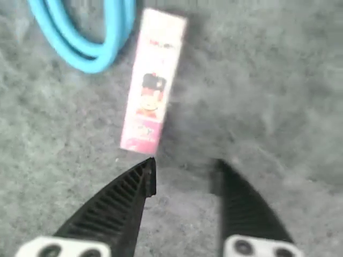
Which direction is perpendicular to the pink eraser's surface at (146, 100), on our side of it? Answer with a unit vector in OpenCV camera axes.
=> (0.00, 0.34, -0.94)
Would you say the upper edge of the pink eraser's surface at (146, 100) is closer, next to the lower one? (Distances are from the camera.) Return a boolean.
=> true
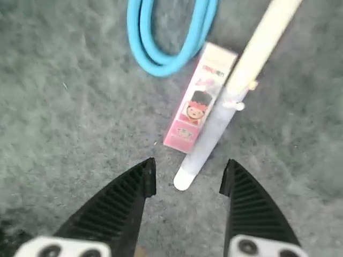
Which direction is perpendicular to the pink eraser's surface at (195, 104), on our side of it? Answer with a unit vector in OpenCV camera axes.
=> (-0.03, 0.37, -0.93)
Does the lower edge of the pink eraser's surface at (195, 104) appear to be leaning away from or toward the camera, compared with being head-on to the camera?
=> away from the camera
